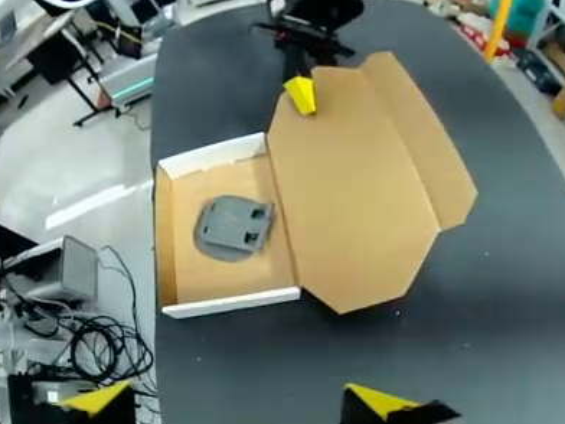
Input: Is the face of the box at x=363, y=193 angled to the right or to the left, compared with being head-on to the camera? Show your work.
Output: Normal (right, down, forward): (-0.57, -0.28, -0.77)
Result: left
